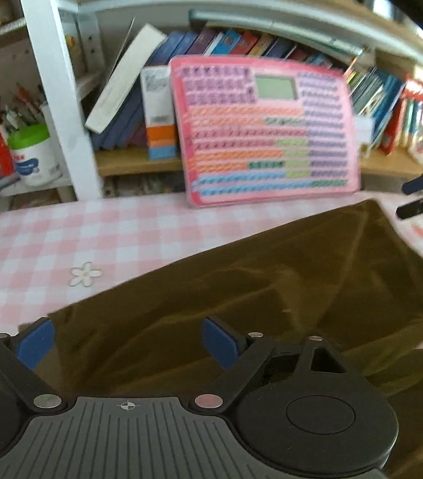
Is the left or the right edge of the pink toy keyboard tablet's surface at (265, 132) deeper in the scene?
right
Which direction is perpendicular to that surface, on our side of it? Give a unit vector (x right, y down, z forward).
(0.25, 0.26, -0.93)
